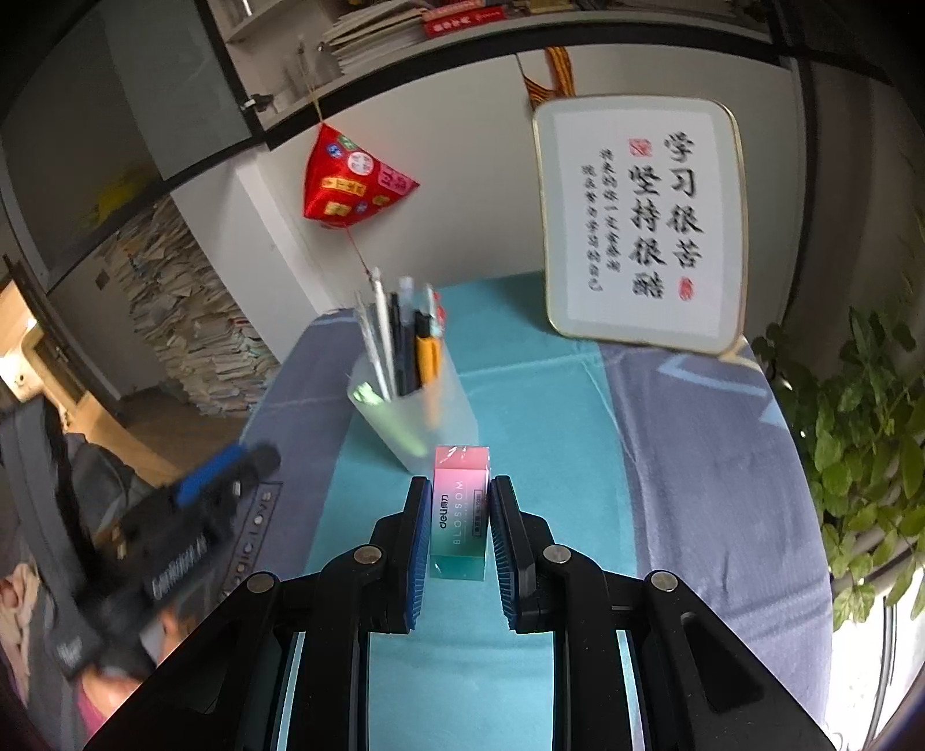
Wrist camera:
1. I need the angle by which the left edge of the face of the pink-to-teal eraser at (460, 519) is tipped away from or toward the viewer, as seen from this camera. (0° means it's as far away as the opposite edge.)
0 deg
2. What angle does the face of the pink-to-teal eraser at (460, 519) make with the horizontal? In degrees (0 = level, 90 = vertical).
31 deg
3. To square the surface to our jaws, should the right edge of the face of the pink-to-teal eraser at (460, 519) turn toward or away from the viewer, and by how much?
Turn it away from the viewer by 1 deg
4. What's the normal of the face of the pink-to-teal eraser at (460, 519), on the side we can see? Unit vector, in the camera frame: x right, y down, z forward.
(0.00, -0.33, -0.94)
